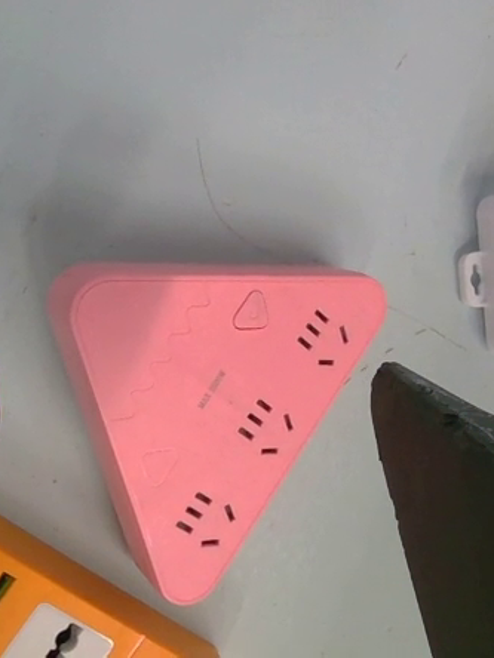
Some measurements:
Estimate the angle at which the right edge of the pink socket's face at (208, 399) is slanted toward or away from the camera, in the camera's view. away by 29 degrees
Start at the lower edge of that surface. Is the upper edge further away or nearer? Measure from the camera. nearer
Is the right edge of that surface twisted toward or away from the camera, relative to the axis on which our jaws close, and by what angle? away by 26 degrees
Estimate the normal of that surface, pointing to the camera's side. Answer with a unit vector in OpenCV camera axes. [0.51, 0.19, -0.84]
